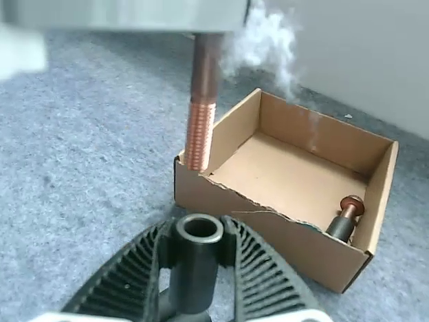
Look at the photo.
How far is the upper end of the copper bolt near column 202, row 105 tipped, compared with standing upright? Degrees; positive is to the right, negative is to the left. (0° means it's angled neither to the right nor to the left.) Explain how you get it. Ends: upper column 209, row 33; lower column 195, row 171
Axis, lower to upper (right, down, forward): [0.11, -0.86, -0.49]
Up: [0.10, -0.77, -0.63]
Result: 1
